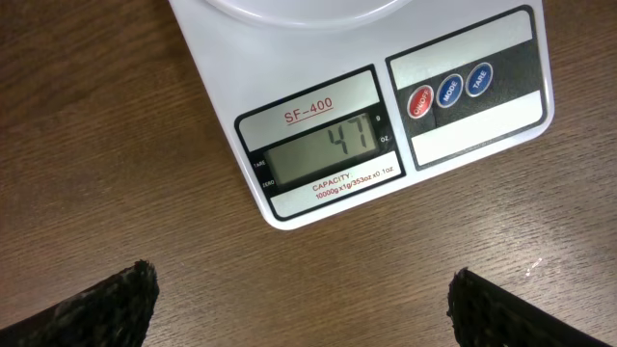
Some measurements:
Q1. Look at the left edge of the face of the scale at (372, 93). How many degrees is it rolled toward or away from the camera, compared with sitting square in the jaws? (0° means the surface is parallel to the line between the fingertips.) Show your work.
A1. Normal (right, down, forward): x=0.06, y=0.26, z=-0.96
Line between the fingertips: x=1.00, y=0.01, z=0.00
Result: Toward by 3 degrees.

